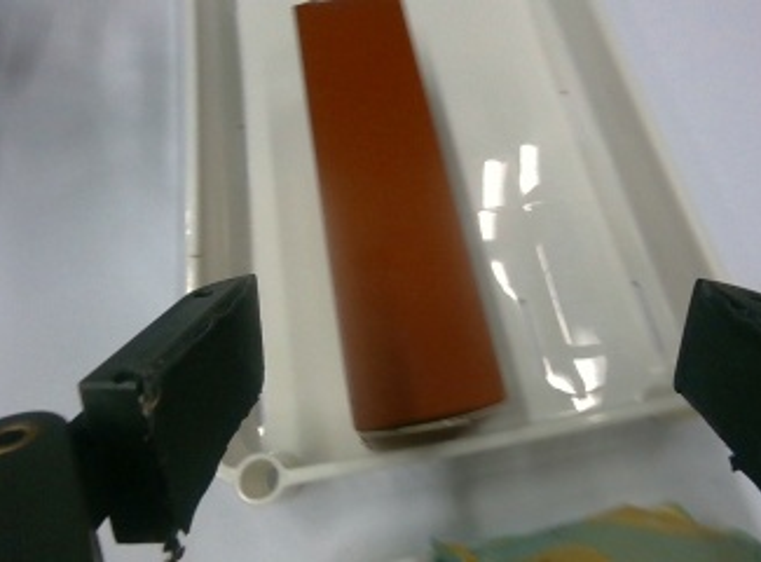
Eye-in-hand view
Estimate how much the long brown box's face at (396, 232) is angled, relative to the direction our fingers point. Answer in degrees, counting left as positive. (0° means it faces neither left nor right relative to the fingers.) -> -1
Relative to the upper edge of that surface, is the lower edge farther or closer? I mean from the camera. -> Closer
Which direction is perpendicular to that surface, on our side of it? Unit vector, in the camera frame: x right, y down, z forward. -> x=-0.05, y=-0.39, z=-0.92
